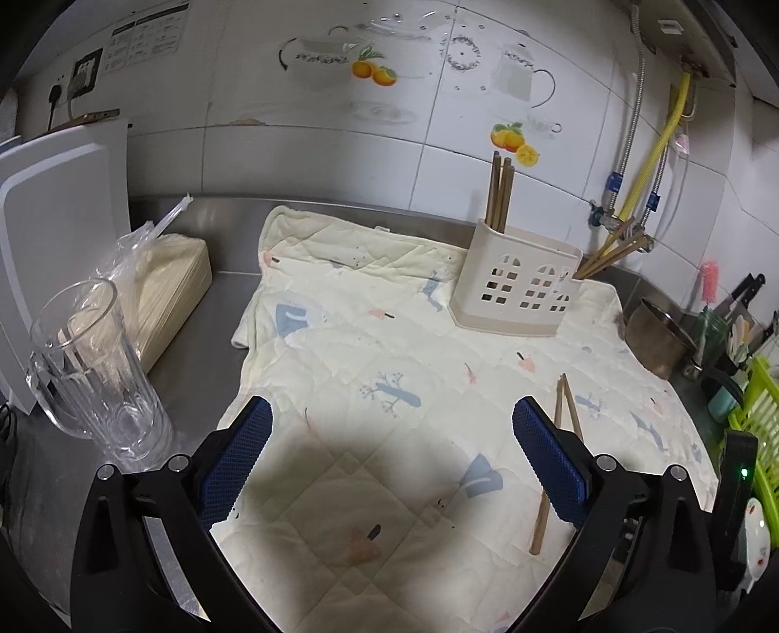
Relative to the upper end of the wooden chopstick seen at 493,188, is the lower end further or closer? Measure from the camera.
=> further
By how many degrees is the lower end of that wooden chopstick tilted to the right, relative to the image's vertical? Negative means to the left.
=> -7
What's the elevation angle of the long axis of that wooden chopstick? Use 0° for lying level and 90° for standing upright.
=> 65 degrees
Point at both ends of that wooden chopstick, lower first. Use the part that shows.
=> 488,227 and 498,150
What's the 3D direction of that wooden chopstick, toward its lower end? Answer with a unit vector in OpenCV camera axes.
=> x=0.09, y=0.59, z=0.80
